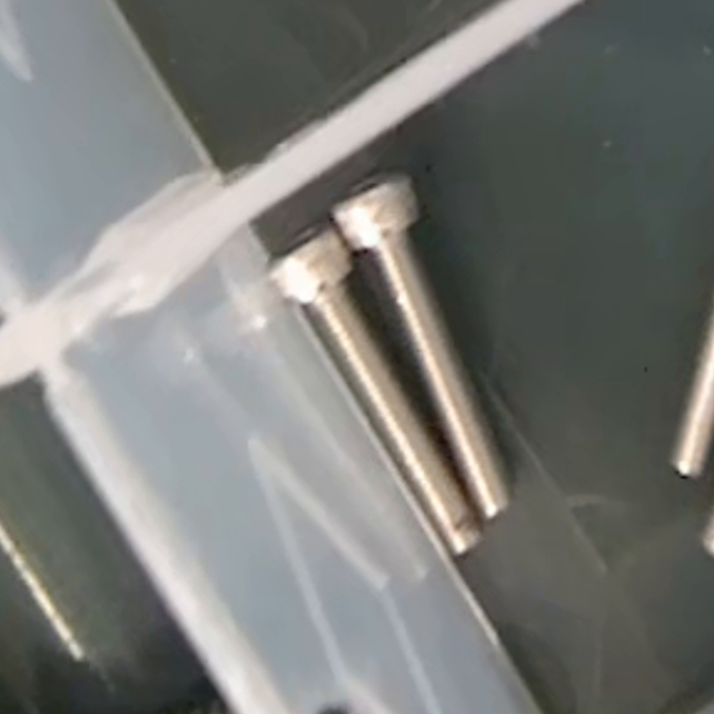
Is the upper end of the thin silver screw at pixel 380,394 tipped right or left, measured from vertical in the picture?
Left.
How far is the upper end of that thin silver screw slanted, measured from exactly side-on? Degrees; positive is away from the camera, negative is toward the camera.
-16
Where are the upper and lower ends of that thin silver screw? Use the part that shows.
296,245 and 466,547
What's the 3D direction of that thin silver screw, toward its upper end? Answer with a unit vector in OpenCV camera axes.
(-0.51, -0.82, -0.24)
